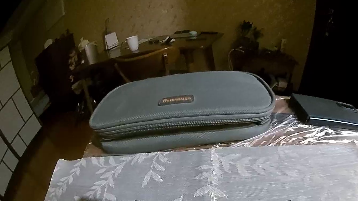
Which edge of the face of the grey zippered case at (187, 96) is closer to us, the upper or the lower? Lower
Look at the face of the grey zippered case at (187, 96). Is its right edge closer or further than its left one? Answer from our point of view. Closer
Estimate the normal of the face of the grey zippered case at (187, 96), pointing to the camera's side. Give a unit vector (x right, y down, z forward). x=-0.15, y=-0.84, z=-0.52
